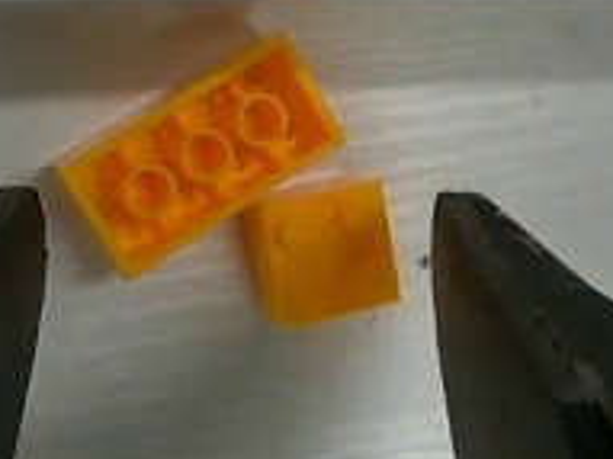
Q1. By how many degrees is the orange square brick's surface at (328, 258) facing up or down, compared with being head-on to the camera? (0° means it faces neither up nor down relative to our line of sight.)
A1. 11 degrees down

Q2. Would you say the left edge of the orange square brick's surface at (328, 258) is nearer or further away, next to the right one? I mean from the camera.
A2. nearer

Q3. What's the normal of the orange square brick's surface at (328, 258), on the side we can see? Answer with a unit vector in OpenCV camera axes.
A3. (0.28, 0.16, -0.95)

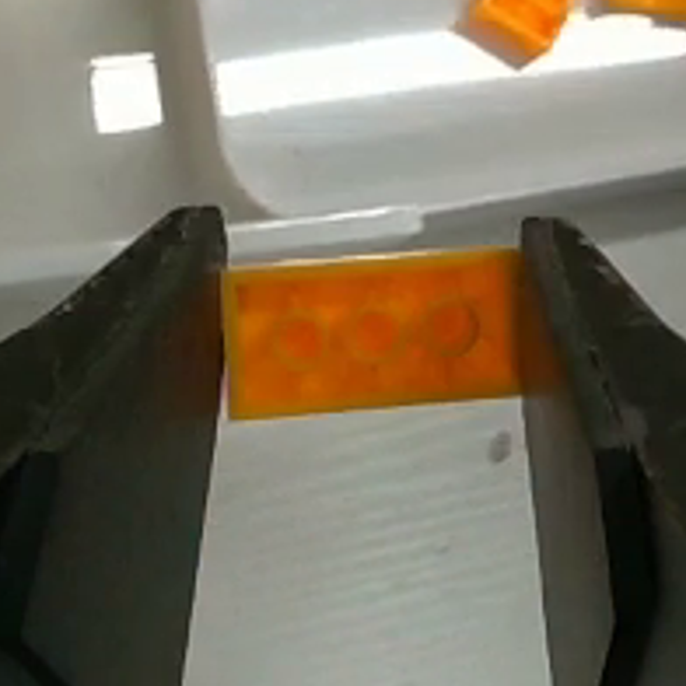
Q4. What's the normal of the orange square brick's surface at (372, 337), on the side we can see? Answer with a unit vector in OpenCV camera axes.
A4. (0.03, 0.24, -0.97)

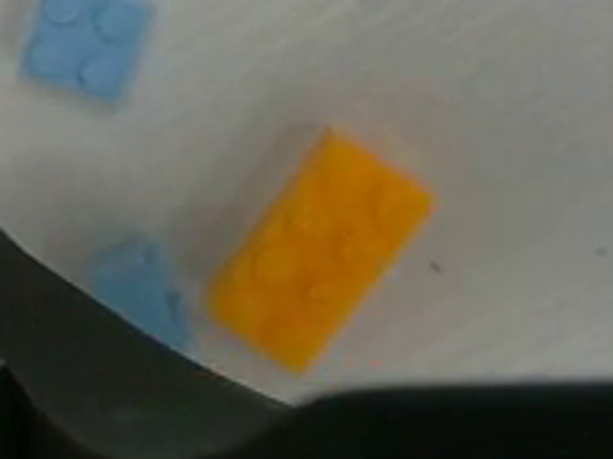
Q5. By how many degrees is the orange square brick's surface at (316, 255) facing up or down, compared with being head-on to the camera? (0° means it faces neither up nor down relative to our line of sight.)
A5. 13 degrees down

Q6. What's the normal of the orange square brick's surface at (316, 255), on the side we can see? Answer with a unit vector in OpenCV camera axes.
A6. (-0.01, 0.21, -0.98)

